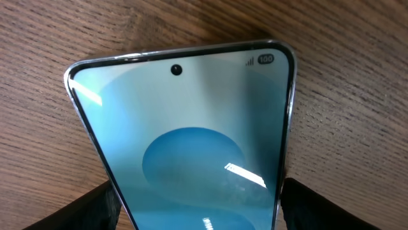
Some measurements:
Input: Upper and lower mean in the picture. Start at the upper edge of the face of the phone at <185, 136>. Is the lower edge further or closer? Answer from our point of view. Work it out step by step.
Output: Normal (right, down, forward): (0.01, 0.50, -0.87)
Result: Further.
